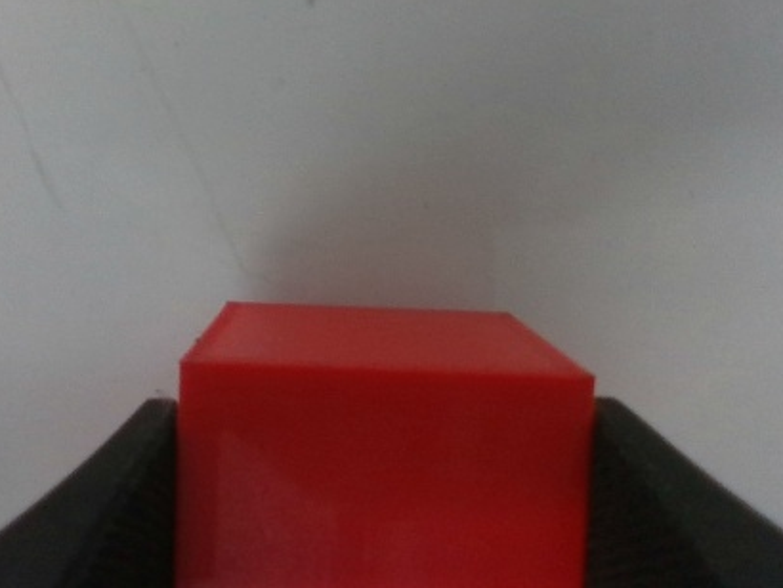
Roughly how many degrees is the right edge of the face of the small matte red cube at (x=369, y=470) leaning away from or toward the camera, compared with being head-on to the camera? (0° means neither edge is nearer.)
away from the camera by 3 degrees
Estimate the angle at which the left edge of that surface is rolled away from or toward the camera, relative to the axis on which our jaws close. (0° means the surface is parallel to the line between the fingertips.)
0 degrees
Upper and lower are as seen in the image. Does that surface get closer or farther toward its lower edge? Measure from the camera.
farther
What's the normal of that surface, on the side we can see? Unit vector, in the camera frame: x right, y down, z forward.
[0.08, 0.10, -0.99]
